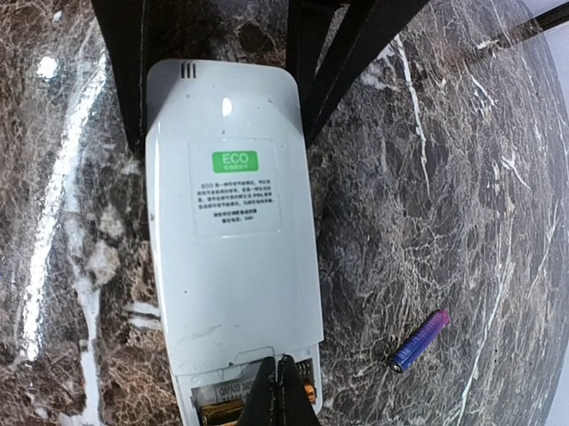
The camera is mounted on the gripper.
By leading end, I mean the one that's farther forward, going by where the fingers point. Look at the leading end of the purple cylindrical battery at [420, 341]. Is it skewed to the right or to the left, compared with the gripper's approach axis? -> right
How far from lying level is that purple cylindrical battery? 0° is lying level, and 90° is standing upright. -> 2 degrees
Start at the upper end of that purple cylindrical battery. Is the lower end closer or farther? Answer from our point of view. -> closer
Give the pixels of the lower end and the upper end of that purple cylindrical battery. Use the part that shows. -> [392, 369] and [445, 311]
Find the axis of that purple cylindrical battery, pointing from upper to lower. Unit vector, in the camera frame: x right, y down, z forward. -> x=-0.79, y=0.42, z=-0.45
